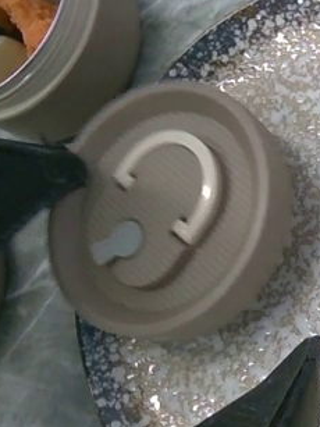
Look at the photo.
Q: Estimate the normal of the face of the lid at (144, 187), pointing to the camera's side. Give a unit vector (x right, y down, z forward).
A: x=-0.60, y=-0.31, z=-0.74
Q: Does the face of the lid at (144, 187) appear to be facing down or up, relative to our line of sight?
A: up
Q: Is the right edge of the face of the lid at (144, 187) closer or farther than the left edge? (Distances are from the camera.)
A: closer
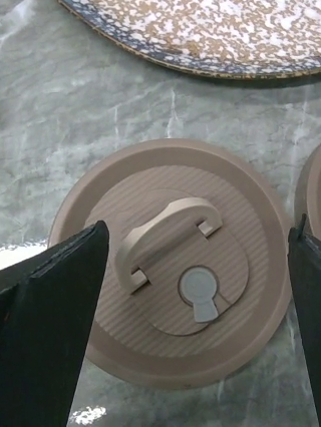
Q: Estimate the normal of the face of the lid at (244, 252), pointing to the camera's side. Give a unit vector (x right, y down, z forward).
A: x=-0.08, y=-0.23, z=-0.97
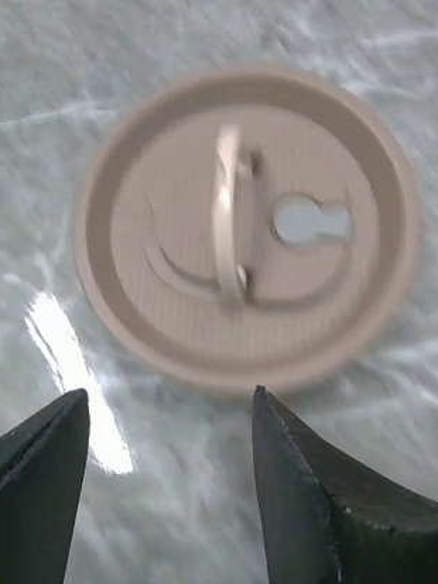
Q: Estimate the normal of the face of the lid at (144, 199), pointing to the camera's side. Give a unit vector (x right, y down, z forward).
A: x=-0.09, y=-0.22, z=-0.97
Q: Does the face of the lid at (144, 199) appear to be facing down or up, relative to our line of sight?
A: up
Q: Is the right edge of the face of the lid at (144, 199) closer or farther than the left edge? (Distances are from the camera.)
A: closer
